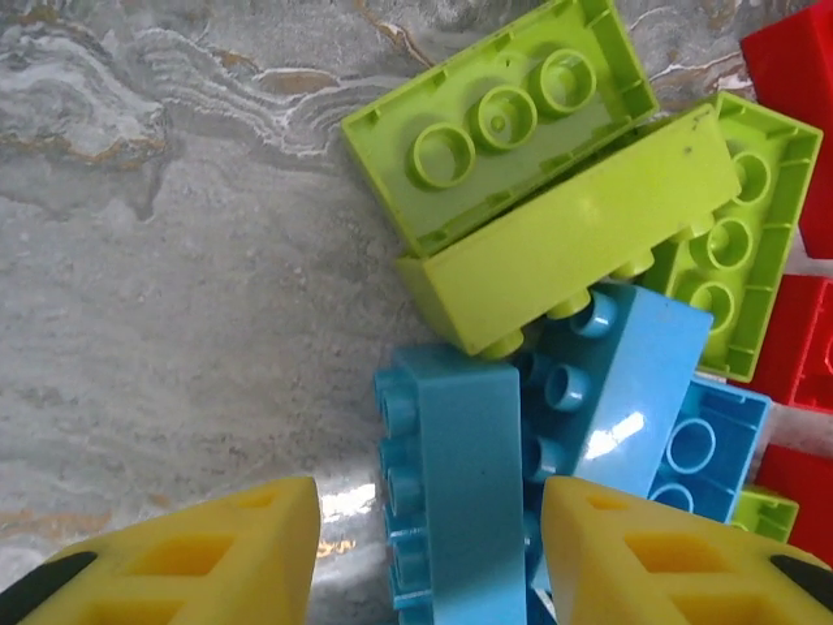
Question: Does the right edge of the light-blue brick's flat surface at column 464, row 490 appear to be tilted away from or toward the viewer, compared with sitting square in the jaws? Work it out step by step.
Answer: Normal (right, down, forward): x=0.19, y=0.12, z=-0.97
Line between the fingertips: x=1.00, y=0.00, z=-0.03
Result: away

